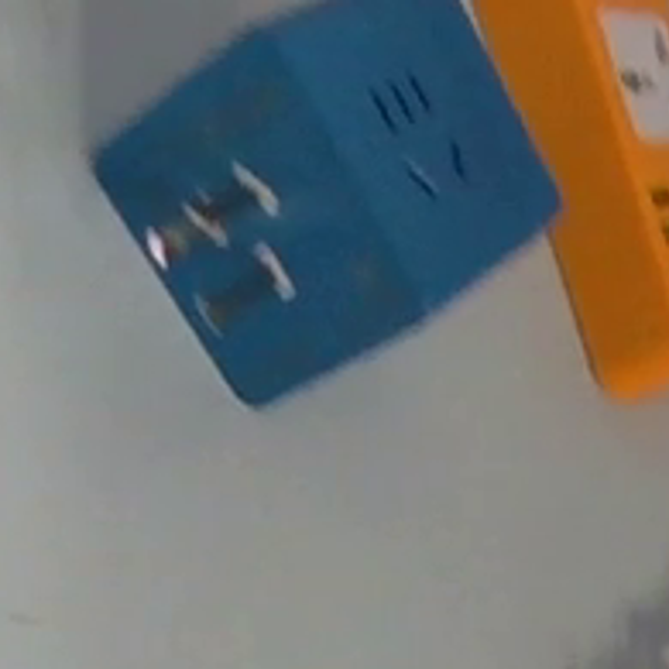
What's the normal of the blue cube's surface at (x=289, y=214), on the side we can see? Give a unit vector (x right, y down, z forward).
[-0.51, 0.40, -0.76]
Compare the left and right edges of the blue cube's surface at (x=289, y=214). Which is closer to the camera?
the right edge
